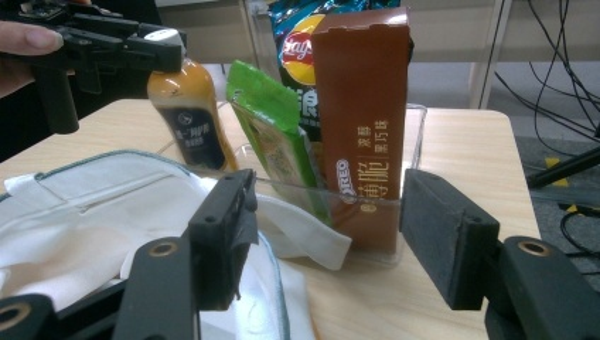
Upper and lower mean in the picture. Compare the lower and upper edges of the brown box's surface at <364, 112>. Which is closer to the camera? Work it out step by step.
Normal (right, down, forward): x=-0.26, y=0.61, z=-0.75
Result: The upper edge
